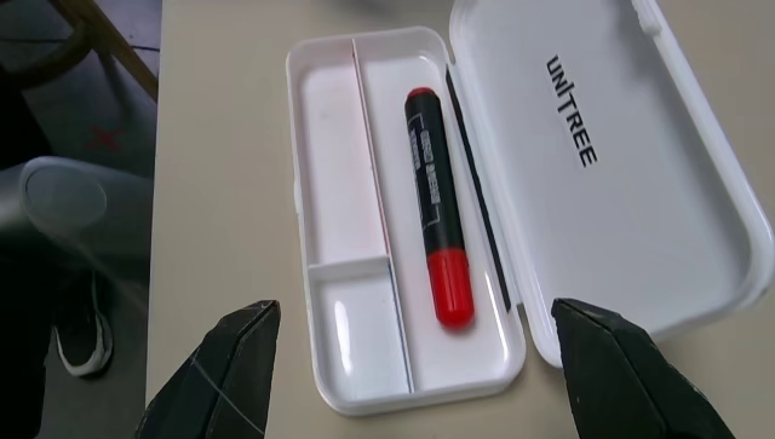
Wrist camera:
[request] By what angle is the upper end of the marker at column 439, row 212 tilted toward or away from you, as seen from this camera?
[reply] 30° away
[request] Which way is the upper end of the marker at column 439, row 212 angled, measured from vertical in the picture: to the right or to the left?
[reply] left
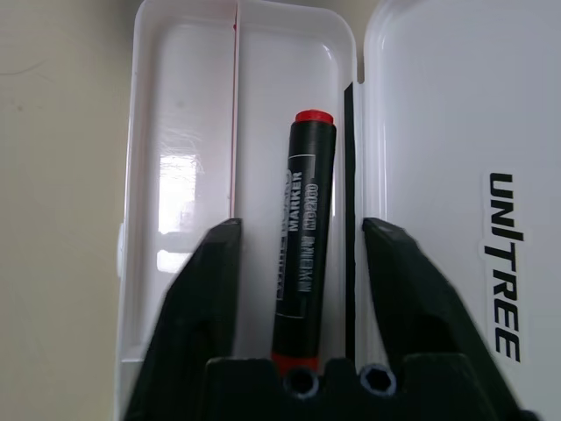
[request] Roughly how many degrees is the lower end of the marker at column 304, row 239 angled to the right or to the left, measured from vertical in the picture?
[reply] 5° left
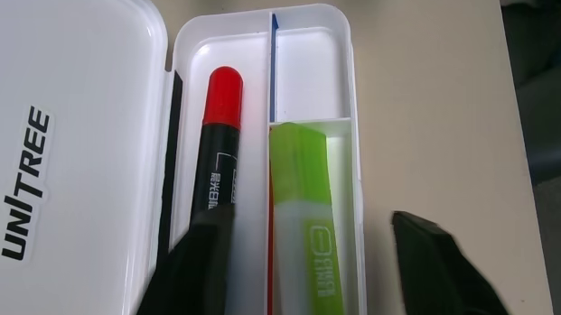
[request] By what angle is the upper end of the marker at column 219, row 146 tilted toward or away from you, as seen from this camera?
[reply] 25° away
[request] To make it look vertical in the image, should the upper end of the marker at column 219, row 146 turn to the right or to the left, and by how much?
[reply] turn it 7° left
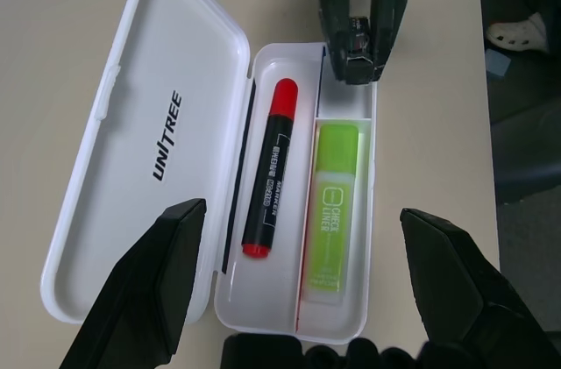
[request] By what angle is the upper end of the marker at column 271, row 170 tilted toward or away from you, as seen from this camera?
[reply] 24° away
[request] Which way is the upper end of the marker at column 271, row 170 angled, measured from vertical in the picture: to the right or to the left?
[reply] right
